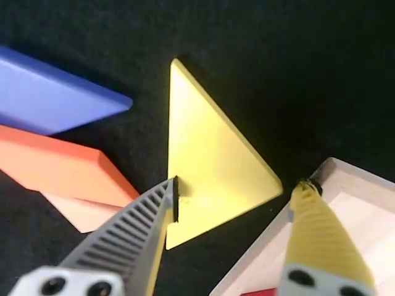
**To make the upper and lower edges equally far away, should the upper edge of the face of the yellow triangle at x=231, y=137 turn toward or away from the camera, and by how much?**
turn it away from the camera by 28°

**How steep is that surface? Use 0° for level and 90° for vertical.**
2°

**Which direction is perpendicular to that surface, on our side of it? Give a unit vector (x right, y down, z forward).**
(-0.03, 0.50, -0.86)

